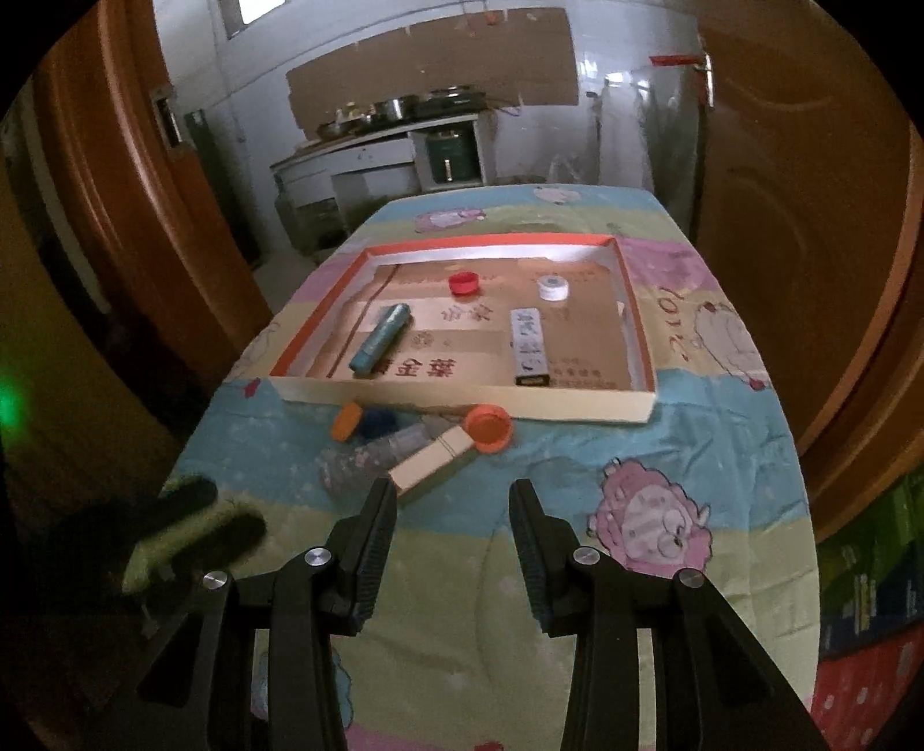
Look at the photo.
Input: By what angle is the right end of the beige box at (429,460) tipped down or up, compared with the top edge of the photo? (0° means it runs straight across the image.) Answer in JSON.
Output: {"direction": "up", "degrees": 35}
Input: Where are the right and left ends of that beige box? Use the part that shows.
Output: (467,433) and (390,487)
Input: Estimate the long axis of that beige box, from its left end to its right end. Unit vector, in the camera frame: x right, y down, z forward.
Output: (0.79, -0.53, 0.30)
